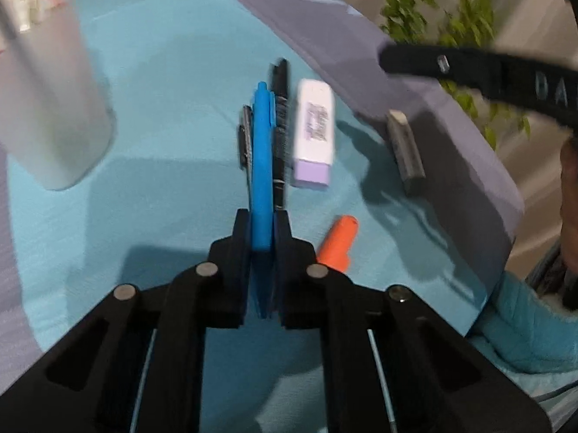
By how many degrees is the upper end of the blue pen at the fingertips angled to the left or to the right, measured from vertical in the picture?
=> to the right by 1 degree
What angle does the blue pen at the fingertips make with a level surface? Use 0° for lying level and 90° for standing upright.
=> 2 degrees
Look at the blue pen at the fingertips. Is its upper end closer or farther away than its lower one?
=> farther away
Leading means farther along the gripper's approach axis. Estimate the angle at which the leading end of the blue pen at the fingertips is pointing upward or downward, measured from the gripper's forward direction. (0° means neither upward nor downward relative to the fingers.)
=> upward by 44 degrees
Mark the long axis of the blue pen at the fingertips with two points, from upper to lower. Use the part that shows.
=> (263, 82) and (261, 317)
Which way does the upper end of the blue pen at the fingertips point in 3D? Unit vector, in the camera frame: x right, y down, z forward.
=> [-0.03, -0.96, 0.28]
